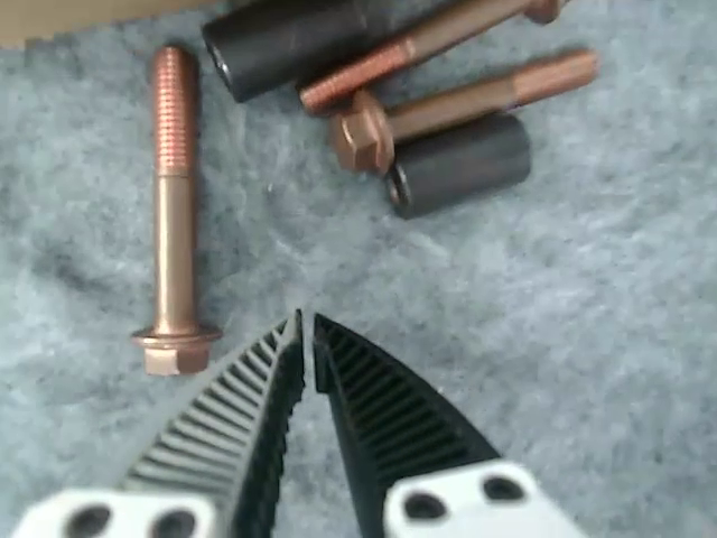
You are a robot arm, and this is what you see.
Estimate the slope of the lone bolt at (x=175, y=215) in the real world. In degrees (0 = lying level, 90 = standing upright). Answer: 4 degrees.
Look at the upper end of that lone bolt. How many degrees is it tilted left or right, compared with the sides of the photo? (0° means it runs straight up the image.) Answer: 0 degrees.
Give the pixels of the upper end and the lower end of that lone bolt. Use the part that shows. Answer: (x=176, y=45) and (x=175, y=374)
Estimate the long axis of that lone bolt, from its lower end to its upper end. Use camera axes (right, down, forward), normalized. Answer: x=0.03, y=-1.00, z=-0.07
